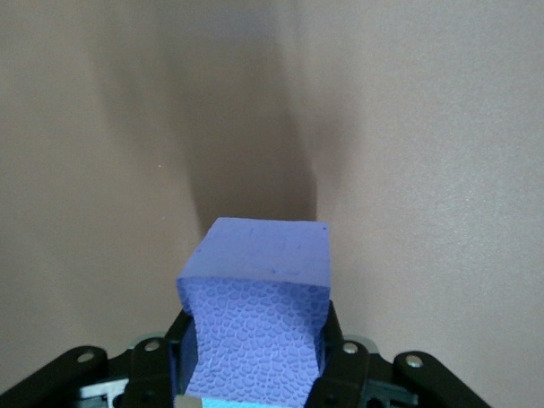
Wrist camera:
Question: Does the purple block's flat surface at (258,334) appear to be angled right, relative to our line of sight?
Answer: No

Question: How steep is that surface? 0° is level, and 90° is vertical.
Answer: 9°

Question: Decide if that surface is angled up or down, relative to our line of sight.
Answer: Down

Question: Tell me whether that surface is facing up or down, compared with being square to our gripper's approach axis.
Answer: Down

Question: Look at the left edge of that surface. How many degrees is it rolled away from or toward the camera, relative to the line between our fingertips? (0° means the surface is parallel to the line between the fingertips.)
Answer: 6° away

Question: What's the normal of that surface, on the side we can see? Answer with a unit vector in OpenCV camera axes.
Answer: x=-0.13, y=0.25, z=-0.96

